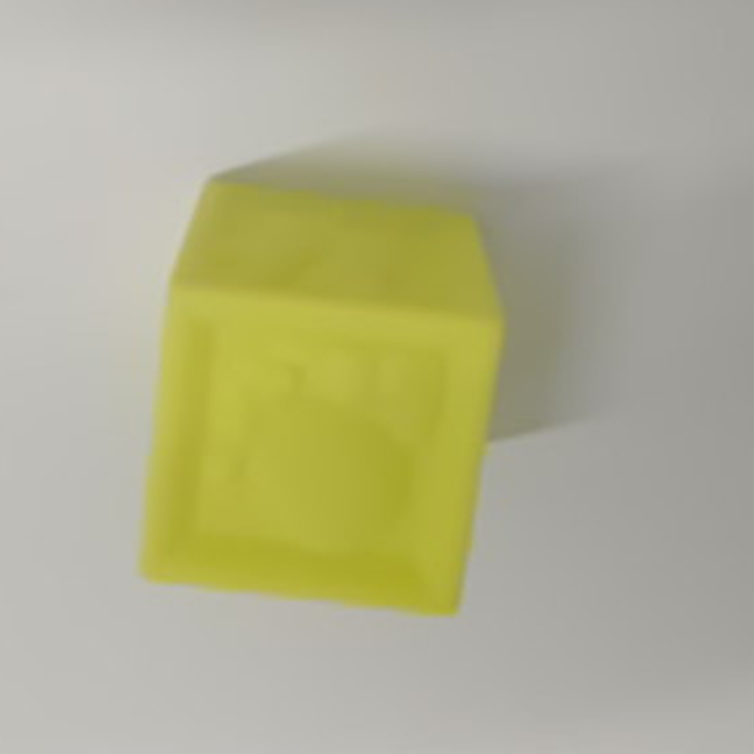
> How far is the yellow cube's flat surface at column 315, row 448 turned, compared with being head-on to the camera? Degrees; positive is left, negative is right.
3
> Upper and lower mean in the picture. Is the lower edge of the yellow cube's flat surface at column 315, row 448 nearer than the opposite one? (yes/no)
No
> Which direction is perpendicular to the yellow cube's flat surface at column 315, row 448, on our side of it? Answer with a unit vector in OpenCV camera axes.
(0.00, 0.47, -0.88)
